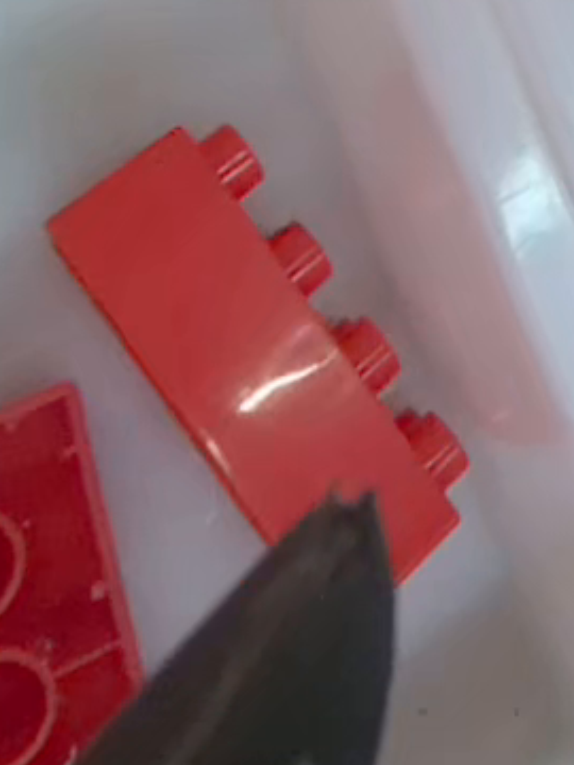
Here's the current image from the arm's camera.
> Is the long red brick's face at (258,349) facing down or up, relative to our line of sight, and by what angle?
1° down.
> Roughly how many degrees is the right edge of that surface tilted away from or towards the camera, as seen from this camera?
4° away.
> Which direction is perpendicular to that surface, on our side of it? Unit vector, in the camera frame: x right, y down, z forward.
x=0.09, y=0.03, z=-1.00
